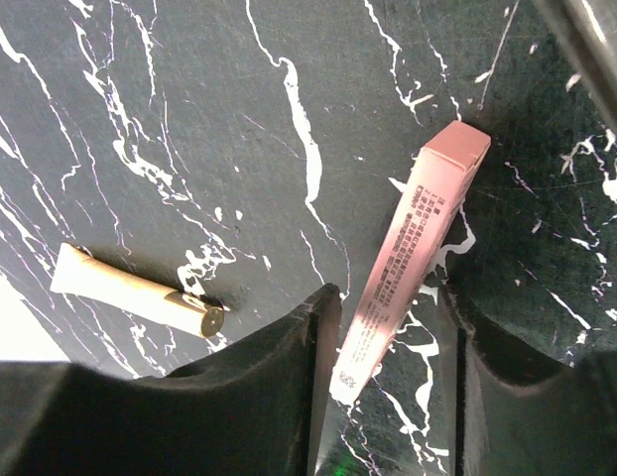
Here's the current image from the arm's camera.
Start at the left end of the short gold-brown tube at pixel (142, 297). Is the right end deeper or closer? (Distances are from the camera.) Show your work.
Ends: right (221, 326); left (49, 263)
Axis, left to right (right, down, forward): x=0.82, y=0.20, z=-0.54
Result: closer

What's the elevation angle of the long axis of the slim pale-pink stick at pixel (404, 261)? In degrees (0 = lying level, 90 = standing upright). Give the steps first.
Ends: upper (464, 123); lower (341, 403)
Axis, lower to upper (right, down, forward): x=0.16, y=-0.72, z=-0.68
Up: x=-0.56, y=0.54, z=-0.63
Result: 3°

